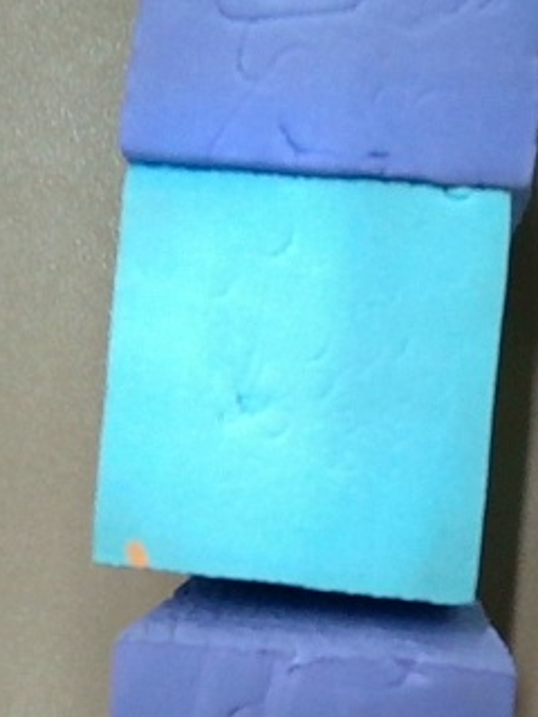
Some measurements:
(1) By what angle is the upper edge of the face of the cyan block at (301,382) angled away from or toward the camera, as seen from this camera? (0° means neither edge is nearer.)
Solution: 10° away.
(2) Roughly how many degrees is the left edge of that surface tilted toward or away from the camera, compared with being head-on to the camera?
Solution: 5° away.
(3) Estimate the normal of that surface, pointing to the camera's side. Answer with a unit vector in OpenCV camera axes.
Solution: x=-0.13, y=-0.20, z=-0.97
